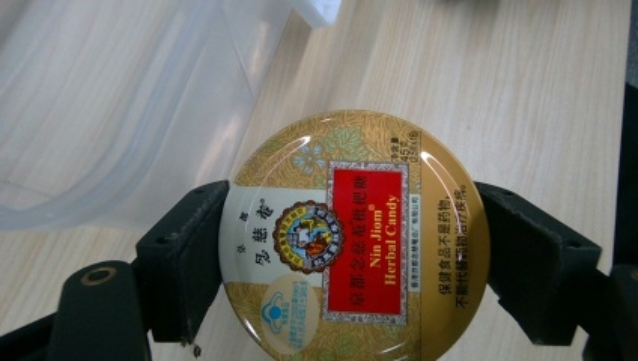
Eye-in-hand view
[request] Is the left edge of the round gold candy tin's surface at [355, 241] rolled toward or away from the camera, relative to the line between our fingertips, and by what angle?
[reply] 2° away
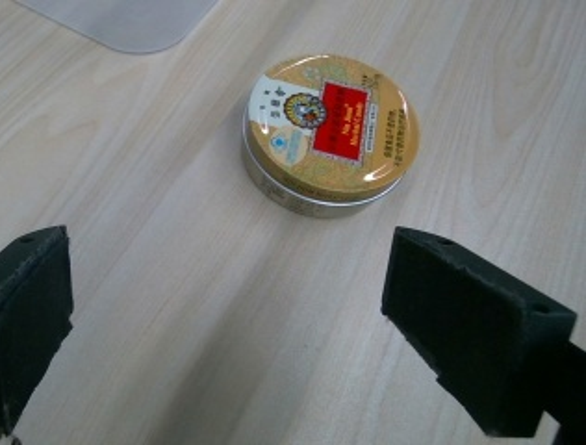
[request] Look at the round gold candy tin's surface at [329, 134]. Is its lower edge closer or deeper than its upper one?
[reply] closer
